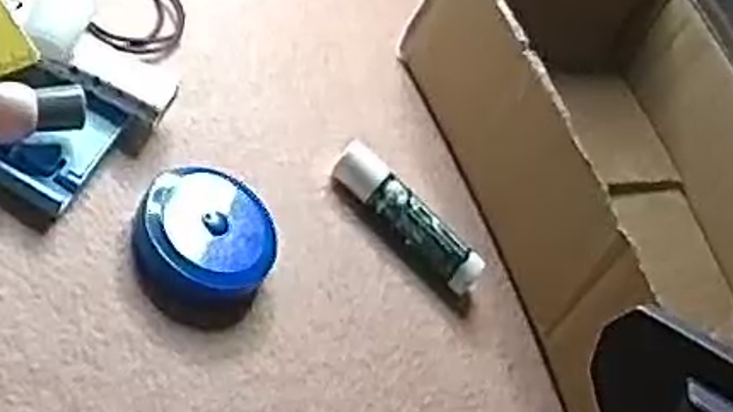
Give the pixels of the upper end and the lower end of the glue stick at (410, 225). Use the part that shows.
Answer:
(339, 154) and (478, 297)
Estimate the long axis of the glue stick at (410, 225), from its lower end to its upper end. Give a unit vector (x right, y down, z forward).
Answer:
[-0.73, -0.69, 0.03]
